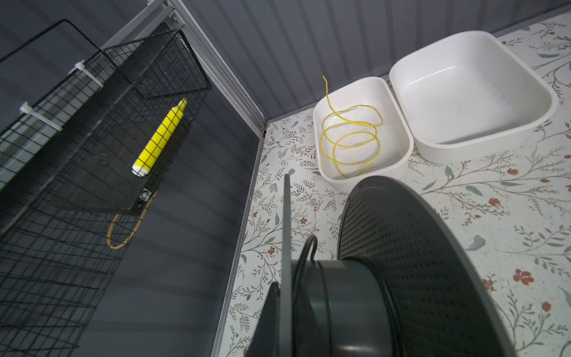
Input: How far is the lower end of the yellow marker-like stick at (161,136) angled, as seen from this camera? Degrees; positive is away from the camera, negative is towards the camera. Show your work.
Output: Ends: lower (137,175); upper (185,98)
Axis, upper to lower (right, down, forward): (-0.13, 0.82, -0.56)
Result: -34
